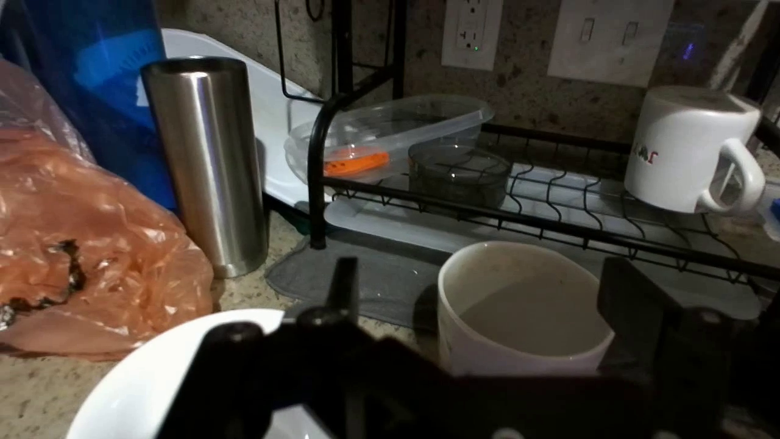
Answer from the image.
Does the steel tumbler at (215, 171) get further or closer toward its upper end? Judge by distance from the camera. closer
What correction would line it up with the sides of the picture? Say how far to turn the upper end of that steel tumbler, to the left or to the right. turn it right by 12°
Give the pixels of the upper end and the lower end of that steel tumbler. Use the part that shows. (190, 57) and (238, 275)
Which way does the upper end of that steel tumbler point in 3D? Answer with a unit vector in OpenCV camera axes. x=0.00, y=-0.86, z=-0.51
